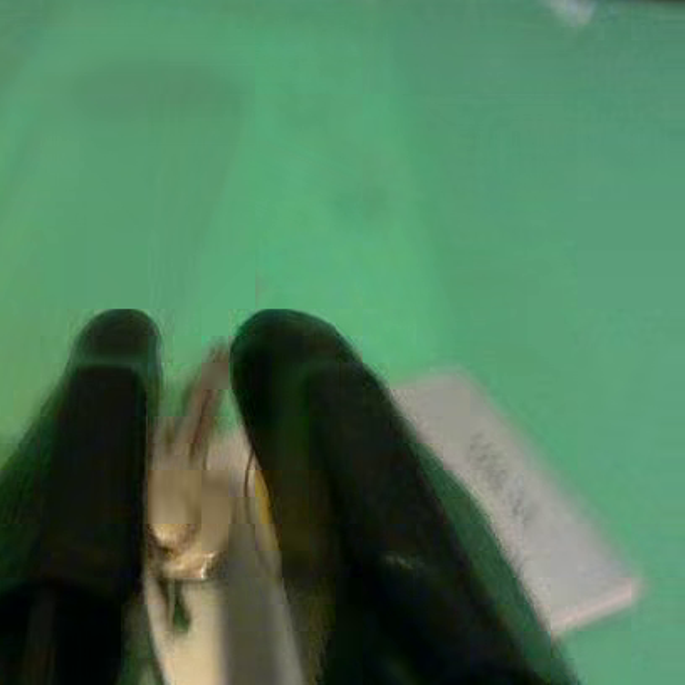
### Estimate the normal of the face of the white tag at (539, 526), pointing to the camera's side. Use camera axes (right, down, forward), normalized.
(0.33, -0.61, -0.72)

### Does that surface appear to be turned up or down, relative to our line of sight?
up

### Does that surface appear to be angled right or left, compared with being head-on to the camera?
right

